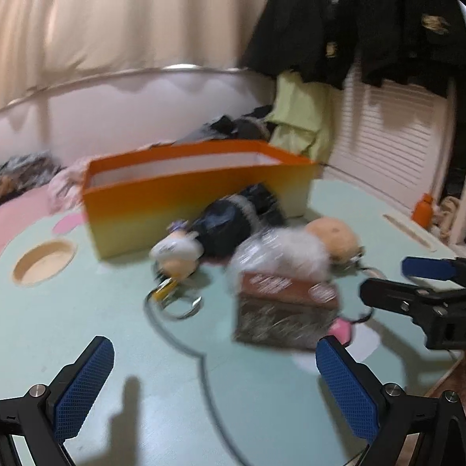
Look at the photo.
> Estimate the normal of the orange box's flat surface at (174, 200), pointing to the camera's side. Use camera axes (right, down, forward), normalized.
[0.44, 0.52, -0.73]
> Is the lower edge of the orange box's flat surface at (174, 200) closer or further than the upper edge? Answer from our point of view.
further
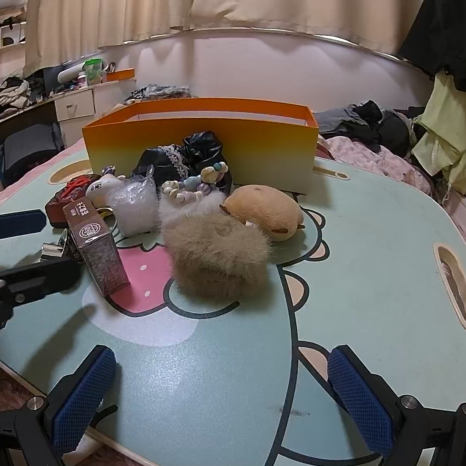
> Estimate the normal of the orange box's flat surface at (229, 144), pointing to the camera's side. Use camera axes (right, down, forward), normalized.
[-0.20, 0.64, -0.75]
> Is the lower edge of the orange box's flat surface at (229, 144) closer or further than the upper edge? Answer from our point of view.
further
